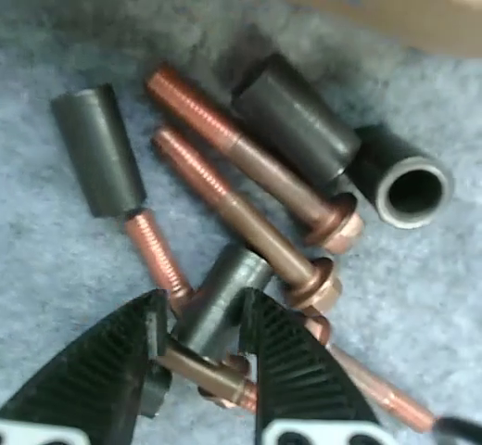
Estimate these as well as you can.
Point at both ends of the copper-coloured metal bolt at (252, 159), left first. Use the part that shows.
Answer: (151, 76) and (355, 242)
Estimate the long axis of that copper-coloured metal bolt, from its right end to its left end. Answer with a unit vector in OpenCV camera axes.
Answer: [-0.77, -0.60, -0.22]
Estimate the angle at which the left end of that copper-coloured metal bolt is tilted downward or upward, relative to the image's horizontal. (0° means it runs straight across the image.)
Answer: 39° upward
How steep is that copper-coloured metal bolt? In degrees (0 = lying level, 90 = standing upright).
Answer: 4°
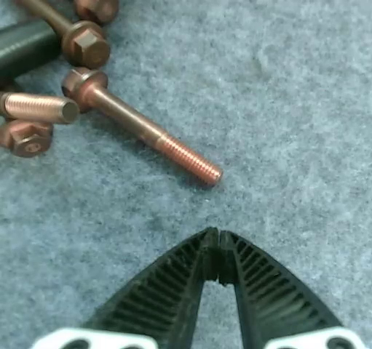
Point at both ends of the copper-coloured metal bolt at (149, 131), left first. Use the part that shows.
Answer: (68, 74) and (219, 180)
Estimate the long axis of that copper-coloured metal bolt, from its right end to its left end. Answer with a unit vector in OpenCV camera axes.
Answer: [-0.81, -0.58, 0.11]
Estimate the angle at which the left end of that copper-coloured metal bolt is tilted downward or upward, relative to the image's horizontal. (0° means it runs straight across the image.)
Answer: 35° upward
